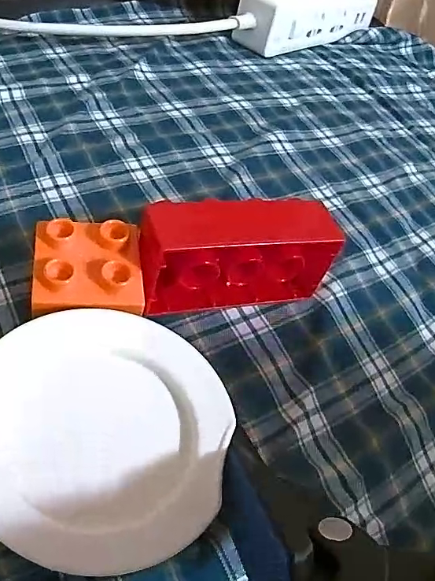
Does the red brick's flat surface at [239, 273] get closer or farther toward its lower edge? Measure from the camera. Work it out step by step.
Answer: Normal (right, down, forward): [0.31, 0.77, -0.56]
Result: farther
